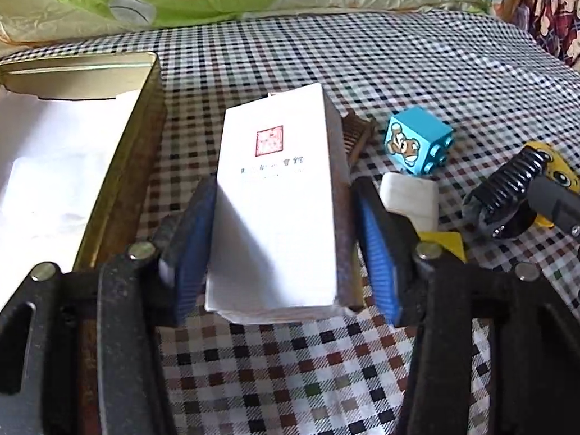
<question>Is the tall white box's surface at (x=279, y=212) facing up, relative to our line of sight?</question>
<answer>Yes</answer>
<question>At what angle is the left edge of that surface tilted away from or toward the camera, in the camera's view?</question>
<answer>26° away</answer>
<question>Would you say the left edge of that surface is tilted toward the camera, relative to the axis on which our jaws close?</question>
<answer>No</answer>
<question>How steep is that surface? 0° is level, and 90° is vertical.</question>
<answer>32°</answer>
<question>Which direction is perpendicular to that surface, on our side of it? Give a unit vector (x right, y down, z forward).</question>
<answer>(-0.39, -0.32, -0.87)</answer>
